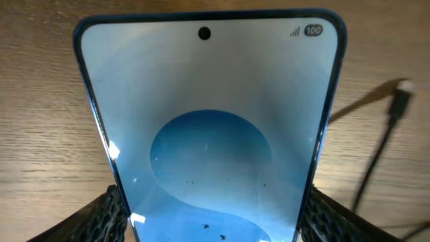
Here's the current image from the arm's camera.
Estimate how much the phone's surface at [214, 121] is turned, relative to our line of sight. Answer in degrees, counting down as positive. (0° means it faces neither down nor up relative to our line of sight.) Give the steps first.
Normal (right, down, forward): x=-0.05, y=0.45, z=-0.89
Result: 27
